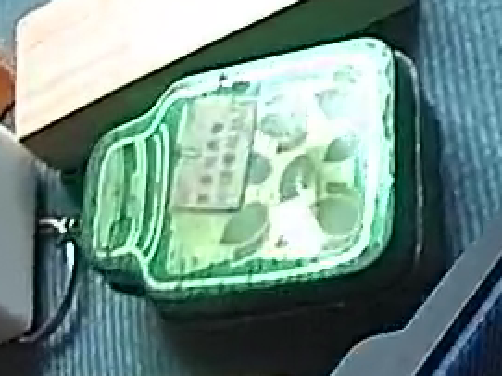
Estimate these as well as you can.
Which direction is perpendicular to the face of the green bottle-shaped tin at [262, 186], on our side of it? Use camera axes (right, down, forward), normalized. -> (-0.53, -0.41, -0.75)
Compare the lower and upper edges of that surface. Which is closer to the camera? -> the lower edge
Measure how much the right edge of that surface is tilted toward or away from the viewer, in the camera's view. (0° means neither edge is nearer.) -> toward the viewer by 35 deg
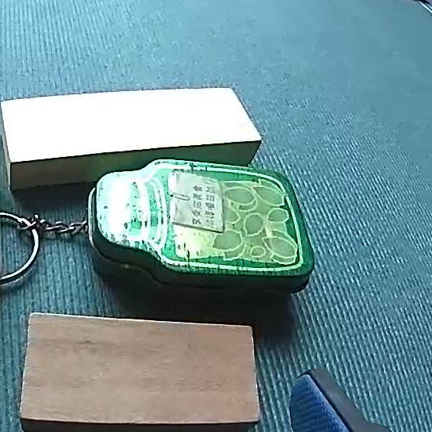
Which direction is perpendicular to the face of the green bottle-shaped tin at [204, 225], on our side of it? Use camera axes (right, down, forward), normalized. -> (0.31, -0.59, -0.74)
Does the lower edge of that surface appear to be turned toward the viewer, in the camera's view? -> yes
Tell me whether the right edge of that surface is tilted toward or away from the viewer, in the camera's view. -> away from the viewer
